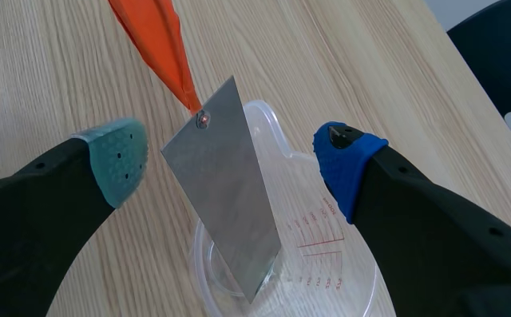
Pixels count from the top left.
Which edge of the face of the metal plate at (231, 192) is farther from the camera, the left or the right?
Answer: right
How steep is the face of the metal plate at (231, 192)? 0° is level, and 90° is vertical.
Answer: 53 degrees
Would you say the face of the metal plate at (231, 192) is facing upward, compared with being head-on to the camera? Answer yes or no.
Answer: no
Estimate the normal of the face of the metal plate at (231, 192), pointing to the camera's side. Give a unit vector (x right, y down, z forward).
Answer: (0.81, 0.32, -0.48)
